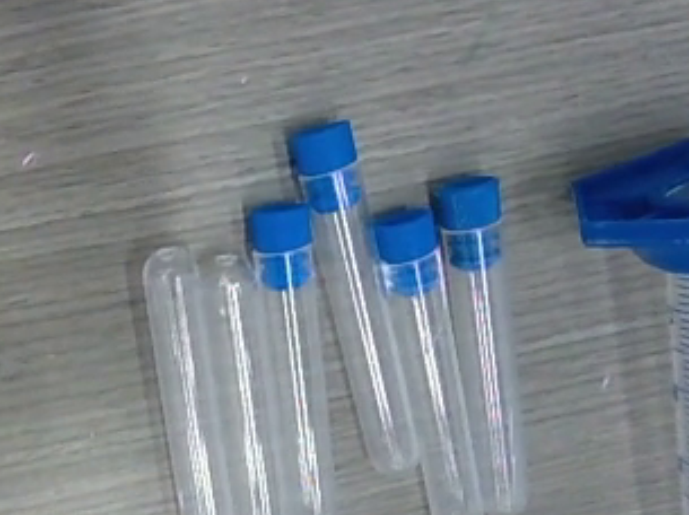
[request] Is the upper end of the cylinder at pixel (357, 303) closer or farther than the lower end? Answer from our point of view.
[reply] Closer.
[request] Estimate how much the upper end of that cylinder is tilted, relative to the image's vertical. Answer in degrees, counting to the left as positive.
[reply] 12
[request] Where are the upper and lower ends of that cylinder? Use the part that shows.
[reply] (318, 127) and (394, 474)
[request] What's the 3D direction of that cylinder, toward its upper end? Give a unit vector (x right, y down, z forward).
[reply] x=-0.22, y=-0.92, z=-0.31
